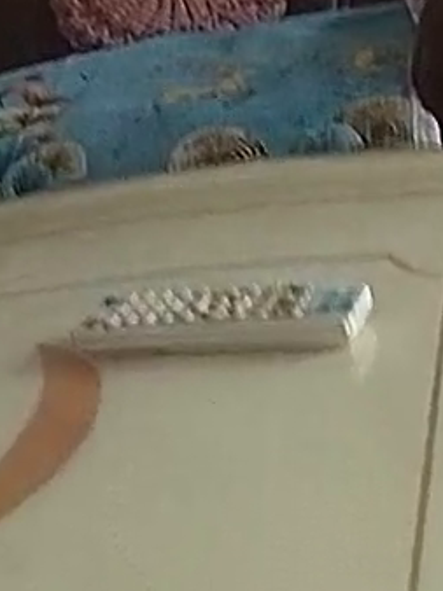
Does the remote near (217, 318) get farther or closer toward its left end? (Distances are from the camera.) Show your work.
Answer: Ends: left (65, 326); right (370, 315)
Axis, right to left (right, down, forward): (-0.93, 0.02, 0.37)
Result: farther
